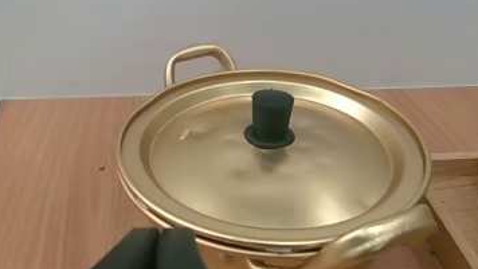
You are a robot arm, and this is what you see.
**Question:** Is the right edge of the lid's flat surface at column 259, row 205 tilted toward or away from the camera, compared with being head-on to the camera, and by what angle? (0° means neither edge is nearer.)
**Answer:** 4° away from the camera

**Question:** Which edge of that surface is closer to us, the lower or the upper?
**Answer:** The lower edge

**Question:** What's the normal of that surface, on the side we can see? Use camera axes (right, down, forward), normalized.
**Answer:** (0.02, -0.84, -0.53)

